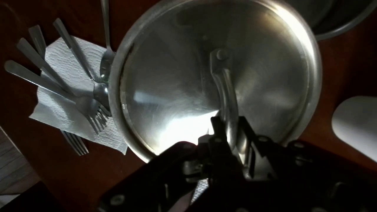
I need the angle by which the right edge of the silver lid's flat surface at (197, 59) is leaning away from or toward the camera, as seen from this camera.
Away by 4 degrees
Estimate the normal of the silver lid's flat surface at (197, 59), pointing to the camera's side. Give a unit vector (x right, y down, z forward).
[0.03, 0.24, -0.97]
